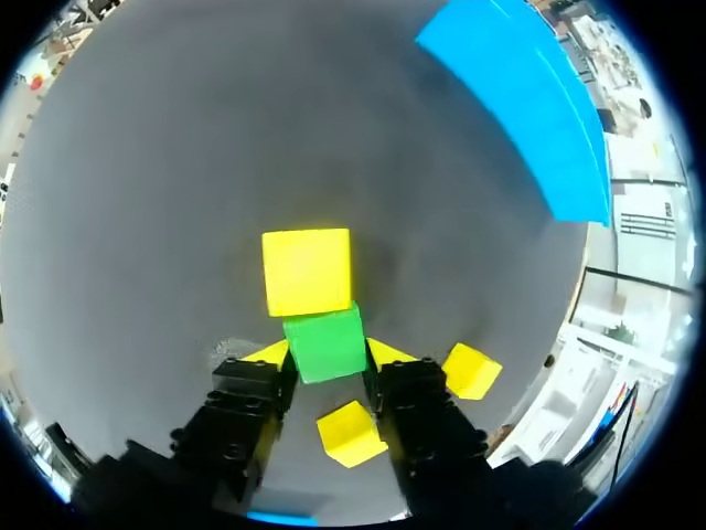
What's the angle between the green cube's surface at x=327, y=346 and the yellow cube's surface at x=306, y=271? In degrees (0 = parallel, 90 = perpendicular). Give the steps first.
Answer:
Normal (right, down, forward): [0.18, -0.01, -0.98]
Other normal: [0.23, 0.14, -0.96]
Result: 9 deg
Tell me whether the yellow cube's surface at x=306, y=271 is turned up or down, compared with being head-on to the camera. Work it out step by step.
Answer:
Normal (right, down, forward): [0.23, 0.14, -0.96]
Result: Down
